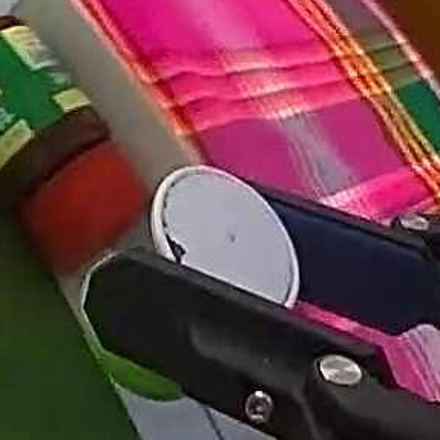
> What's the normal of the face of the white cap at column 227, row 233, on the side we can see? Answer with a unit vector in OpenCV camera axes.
[0.59, -0.54, -0.60]
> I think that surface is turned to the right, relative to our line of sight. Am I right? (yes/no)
Yes.
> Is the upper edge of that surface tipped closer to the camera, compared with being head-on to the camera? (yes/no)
No.
